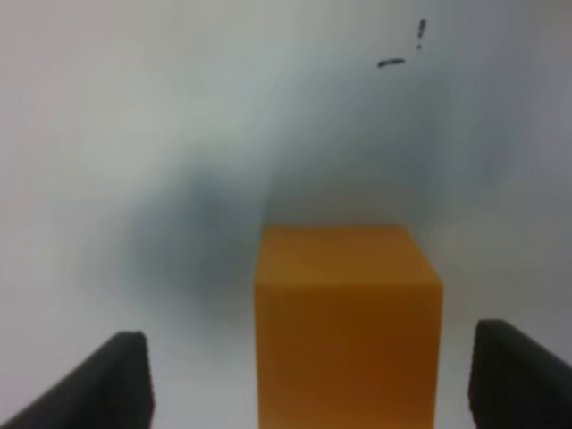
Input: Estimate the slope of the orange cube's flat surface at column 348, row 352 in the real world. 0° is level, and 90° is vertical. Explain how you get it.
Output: Normal (right, down, forward): [0.00, 0.24, -0.97]
Up: [-0.02, 0.25, -0.97]
Result: 1 degree
